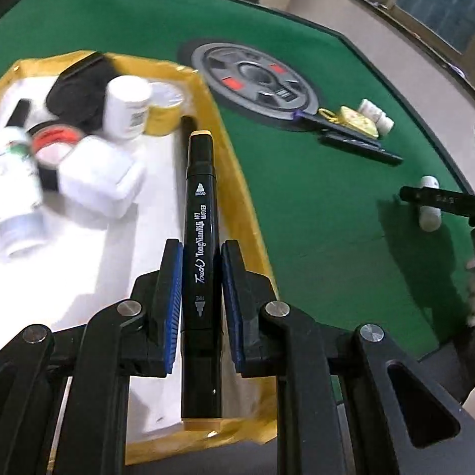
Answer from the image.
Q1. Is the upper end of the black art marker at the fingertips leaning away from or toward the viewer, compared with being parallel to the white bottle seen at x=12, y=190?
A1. Away

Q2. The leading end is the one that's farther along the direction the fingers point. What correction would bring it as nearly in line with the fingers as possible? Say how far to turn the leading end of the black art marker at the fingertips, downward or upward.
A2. Turn it down by 34°

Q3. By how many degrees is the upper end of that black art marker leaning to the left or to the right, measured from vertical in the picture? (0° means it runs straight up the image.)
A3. Right by 1°

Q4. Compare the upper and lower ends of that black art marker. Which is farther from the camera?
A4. Upper

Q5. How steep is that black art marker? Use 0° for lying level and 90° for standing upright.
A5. 4°

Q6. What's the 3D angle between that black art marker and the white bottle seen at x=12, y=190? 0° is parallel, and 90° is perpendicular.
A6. 31°

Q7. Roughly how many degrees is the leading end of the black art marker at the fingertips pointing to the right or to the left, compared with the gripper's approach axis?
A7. Right by 1°

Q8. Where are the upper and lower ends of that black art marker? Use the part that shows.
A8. x=204, y=130 and x=200, y=419

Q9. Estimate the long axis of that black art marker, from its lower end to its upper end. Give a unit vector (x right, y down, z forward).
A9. [-0.05, -0.88, 0.47]

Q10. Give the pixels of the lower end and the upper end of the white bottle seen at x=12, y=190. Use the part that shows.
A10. x=24, y=253 and x=6, y=126

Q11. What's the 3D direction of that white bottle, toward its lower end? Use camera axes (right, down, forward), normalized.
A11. [0.35, 0.94, -0.03]

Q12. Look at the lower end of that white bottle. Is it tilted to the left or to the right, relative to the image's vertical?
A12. Right

